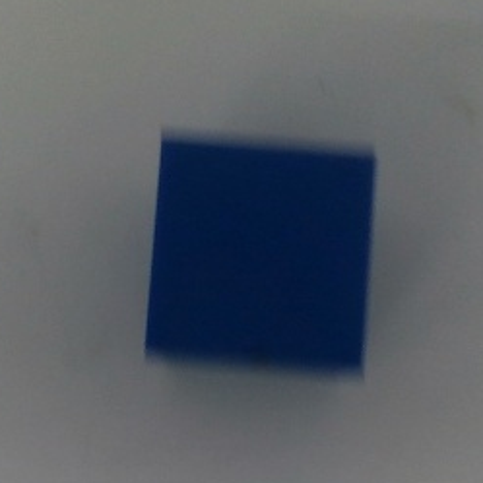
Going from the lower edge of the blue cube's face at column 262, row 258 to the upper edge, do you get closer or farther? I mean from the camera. farther
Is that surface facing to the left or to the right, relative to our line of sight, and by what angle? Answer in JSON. {"direction": "right", "degrees": 3}
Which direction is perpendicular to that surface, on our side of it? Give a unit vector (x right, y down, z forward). [0.04, -0.18, -0.98]
